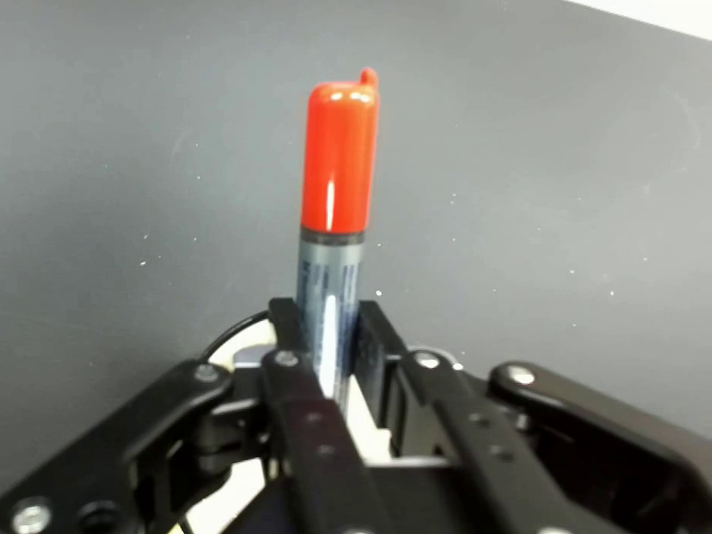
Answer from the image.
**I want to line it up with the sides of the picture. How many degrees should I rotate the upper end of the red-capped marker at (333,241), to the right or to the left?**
turn it 4° to the left

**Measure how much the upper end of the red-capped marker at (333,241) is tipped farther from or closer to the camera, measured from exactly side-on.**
16° closer to the camera

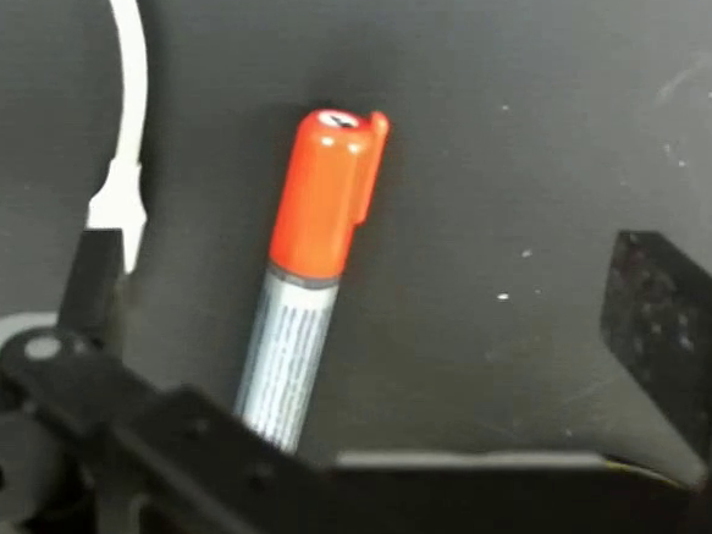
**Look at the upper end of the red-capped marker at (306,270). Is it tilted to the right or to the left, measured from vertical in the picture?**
to the right

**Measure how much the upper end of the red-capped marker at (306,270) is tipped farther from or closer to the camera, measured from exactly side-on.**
30° closer to the camera

